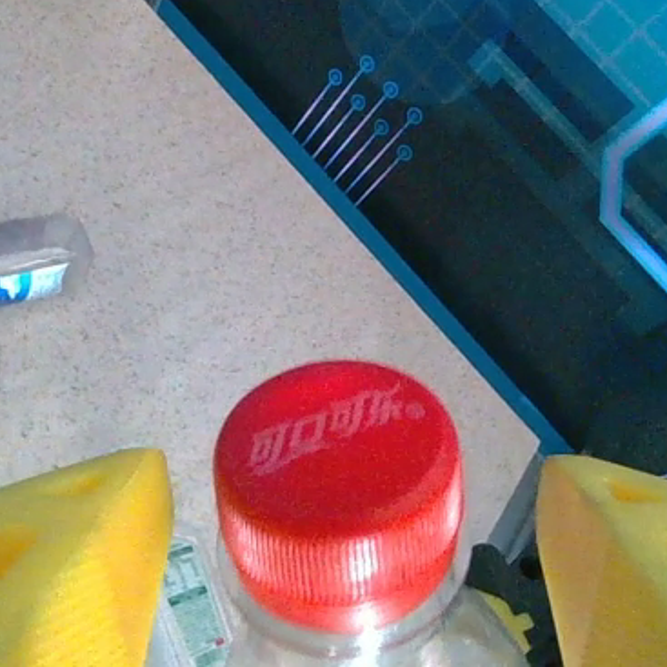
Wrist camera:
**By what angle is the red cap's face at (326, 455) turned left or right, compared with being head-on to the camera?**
9 degrees left

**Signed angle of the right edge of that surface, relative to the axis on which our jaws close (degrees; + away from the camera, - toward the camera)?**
-5

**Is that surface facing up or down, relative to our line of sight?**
up

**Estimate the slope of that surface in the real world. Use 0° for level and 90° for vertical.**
41 degrees

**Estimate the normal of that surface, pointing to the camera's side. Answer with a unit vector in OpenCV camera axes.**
(-0.11, -0.76, -0.64)

